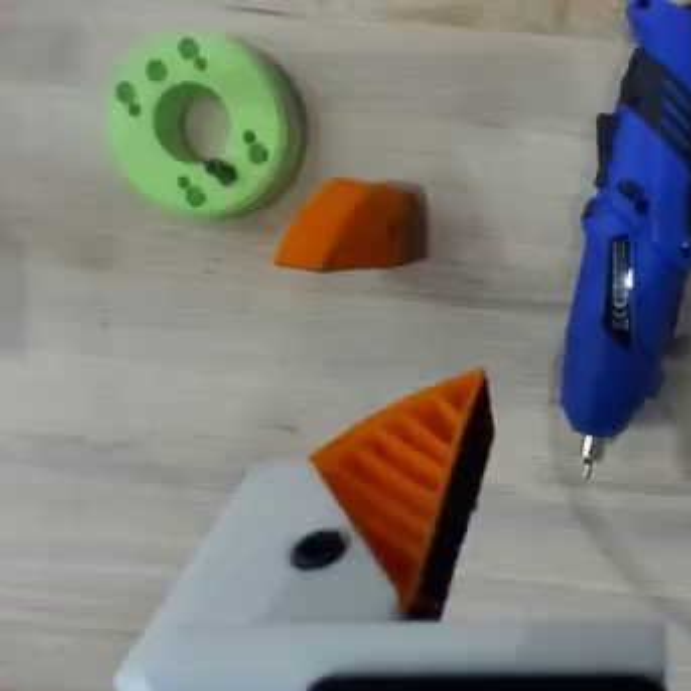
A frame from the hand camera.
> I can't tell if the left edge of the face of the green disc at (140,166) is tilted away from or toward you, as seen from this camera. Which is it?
Away.
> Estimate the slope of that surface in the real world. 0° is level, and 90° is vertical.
0 degrees.
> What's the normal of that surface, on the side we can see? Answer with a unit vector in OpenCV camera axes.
(-0.42, 0.13, -0.90)
